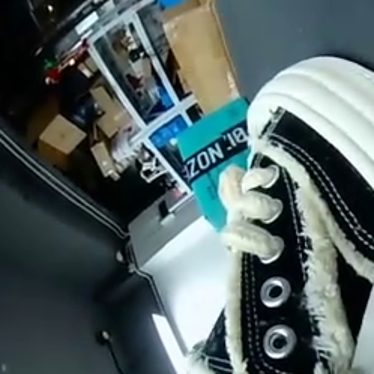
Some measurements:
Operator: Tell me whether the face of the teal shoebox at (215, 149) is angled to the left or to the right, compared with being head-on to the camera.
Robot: To the left
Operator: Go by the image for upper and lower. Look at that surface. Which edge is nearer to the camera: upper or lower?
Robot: The lower edge
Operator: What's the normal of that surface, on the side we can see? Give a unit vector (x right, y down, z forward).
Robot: (-0.49, -0.53, -0.69)
